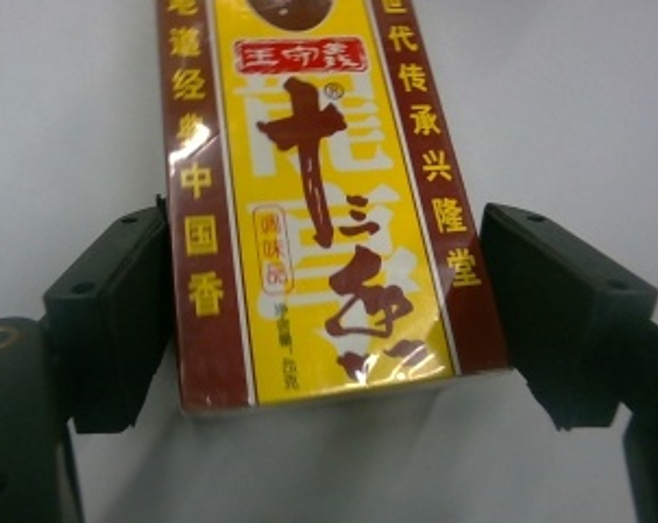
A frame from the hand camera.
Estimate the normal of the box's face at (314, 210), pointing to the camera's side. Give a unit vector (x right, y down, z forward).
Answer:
x=0.18, y=-0.32, z=-0.93
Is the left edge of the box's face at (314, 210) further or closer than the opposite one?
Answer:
Closer
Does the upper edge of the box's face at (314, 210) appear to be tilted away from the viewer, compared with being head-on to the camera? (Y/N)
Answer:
Y
